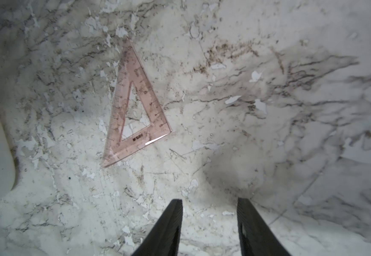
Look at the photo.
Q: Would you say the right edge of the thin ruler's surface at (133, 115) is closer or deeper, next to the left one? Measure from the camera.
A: closer
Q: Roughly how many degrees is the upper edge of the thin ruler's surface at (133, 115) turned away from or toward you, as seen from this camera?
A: 4° toward
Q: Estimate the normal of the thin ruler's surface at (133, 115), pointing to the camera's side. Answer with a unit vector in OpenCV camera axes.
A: (-0.38, 0.12, -0.92)
